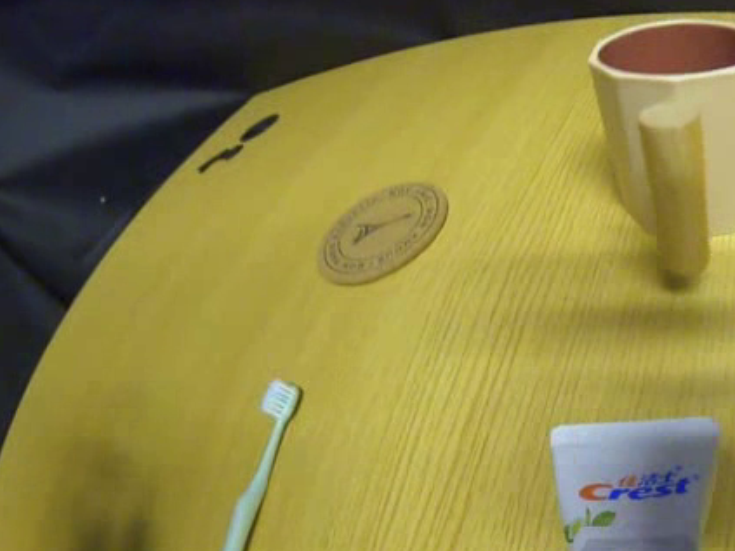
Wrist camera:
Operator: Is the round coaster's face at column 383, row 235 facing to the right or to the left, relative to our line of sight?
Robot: left
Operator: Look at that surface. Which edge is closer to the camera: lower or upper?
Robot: lower
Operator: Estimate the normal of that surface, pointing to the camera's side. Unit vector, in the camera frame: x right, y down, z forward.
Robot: (-0.51, -0.63, -0.59)
